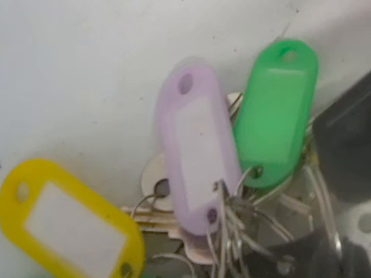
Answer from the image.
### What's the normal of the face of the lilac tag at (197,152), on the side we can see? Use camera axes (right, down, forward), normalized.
[-0.37, -0.18, -0.91]

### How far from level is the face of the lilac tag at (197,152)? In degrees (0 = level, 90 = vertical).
17 degrees.

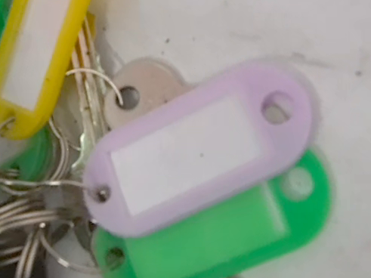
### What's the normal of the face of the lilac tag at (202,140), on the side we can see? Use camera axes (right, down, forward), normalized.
[-0.22, -0.32, -0.92]

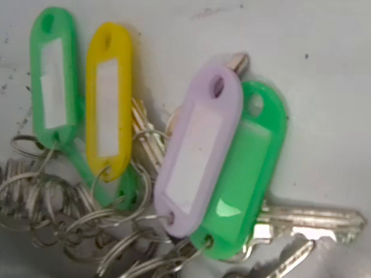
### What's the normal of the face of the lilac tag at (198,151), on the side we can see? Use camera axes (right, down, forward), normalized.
[-0.69, 0.05, -0.72]

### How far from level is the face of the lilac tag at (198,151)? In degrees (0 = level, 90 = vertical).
4 degrees.

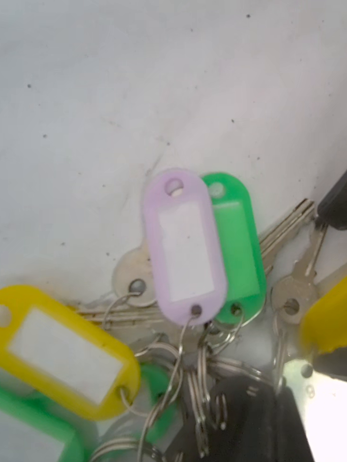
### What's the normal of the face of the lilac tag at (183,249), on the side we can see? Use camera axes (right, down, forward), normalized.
[-0.23, -0.20, -0.95]

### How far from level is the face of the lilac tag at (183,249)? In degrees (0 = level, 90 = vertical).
7 degrees.

